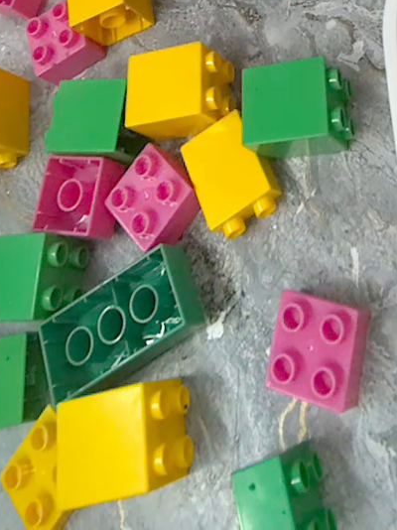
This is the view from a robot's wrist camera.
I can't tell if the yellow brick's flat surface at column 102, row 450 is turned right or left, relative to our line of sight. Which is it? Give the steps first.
Normal (right, down, forward): x=-0.45, y=-0.06, z=-0.89
Result: Left

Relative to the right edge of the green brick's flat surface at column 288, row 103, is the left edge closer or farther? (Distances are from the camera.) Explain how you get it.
Normal (right, down, forward): x=-0.47, y=-0.07, z=-0.88
Result: Farther

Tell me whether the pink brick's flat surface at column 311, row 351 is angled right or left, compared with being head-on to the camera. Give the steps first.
Normal (right, down, forward): x=-0.45, y=-0.09, z=-0.89
Result: Left

